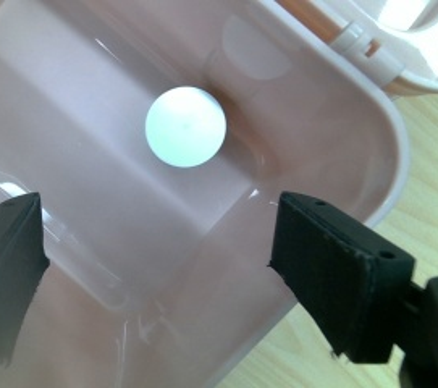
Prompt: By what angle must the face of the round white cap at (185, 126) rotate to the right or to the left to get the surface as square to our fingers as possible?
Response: Turn it right by 7°.

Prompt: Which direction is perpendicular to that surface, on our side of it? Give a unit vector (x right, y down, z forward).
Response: x=0.15, y=0.07, z=-0.99

